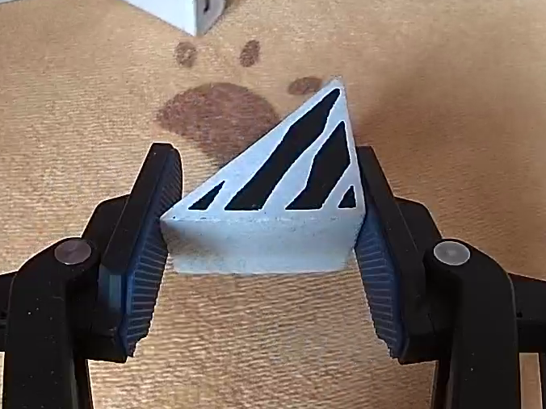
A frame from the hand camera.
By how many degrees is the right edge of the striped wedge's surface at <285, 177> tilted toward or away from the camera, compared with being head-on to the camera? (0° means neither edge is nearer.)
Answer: away by 5 degrees
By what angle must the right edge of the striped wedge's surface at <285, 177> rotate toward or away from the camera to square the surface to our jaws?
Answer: turn it toward the camera by 1 degree
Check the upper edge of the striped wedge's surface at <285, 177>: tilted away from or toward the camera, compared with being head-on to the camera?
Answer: away
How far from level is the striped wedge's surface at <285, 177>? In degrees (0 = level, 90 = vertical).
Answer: 3 degrees
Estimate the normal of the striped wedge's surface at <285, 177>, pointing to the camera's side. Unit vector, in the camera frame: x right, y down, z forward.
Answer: x=0.05, y=-0.43, z=-0.90
